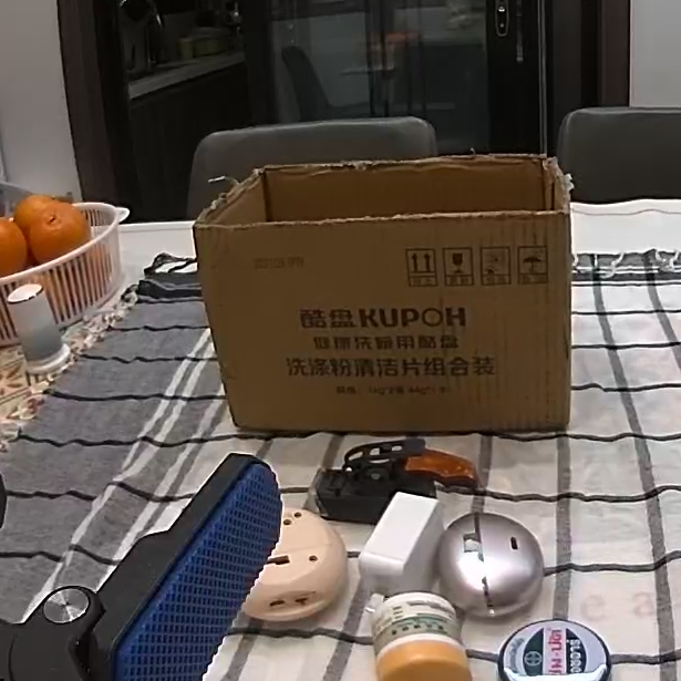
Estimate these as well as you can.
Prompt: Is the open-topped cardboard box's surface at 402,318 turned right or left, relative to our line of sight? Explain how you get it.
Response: Normal (right, down, forward): [-0.22, 0.50, -0.84]
Result: left

